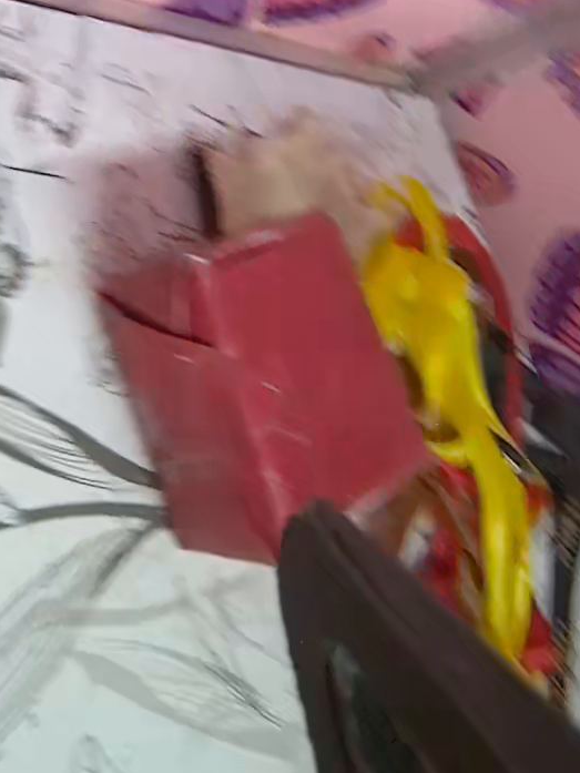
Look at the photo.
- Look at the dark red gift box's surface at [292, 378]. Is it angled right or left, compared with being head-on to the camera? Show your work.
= Normal (right, down, forward): (0.79, -0.17, -0.59)
Result: Right
